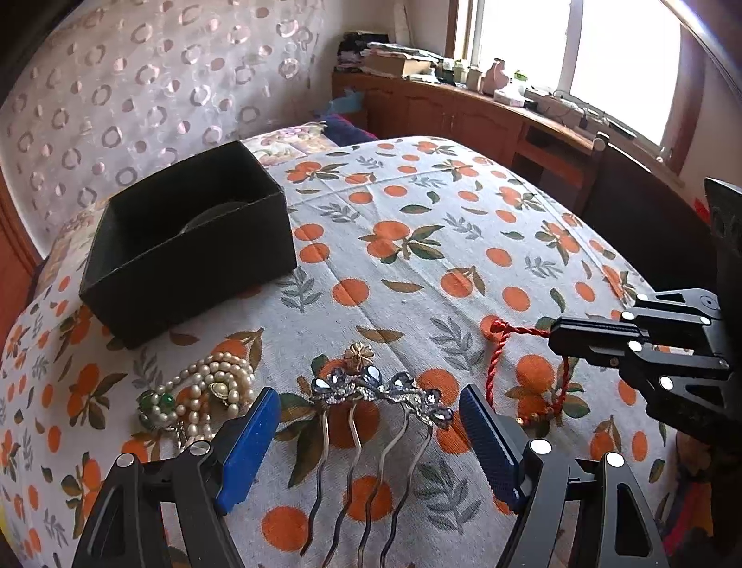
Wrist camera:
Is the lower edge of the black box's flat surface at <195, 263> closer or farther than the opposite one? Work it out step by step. Normal (right, down, forward): (0.54, 0.65, -0.53)
Result: farther
